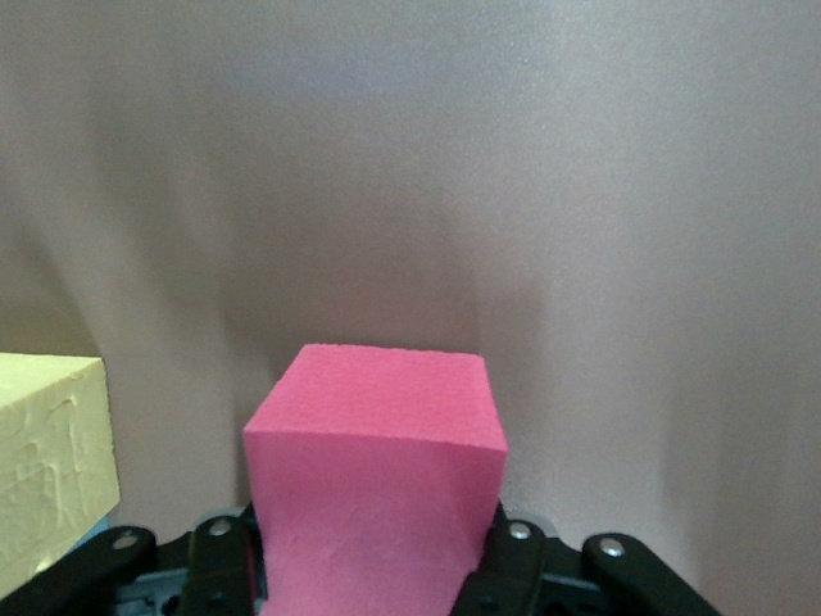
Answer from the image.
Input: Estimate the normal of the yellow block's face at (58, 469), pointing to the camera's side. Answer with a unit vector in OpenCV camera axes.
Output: x=1.00, y=0.05, z=-0.07
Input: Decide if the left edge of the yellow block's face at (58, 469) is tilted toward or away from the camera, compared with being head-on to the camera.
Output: toward
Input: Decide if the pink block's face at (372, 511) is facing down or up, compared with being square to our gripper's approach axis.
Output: down
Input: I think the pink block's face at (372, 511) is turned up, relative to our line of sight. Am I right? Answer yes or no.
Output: no
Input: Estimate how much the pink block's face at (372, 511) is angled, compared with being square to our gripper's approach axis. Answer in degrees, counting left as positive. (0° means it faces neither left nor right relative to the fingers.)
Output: 2
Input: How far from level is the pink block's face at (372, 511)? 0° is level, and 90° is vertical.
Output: 5 degrees
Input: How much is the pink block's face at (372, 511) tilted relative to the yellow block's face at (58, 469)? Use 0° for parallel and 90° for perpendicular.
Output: 87 degrees
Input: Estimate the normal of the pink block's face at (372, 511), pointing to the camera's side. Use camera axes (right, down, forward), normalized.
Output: x=-0.03, y=0.30, z=-0.95
